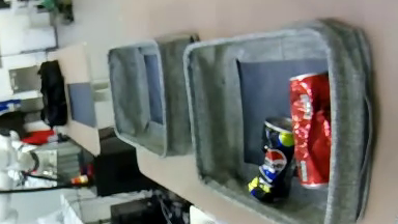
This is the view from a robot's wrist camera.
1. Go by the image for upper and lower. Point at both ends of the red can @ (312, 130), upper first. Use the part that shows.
(307, 74) and (314, 187)
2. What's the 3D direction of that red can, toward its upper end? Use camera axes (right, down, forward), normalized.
(-0.08, -1.00, 0.04)
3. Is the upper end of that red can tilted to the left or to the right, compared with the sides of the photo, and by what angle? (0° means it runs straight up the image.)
3° left
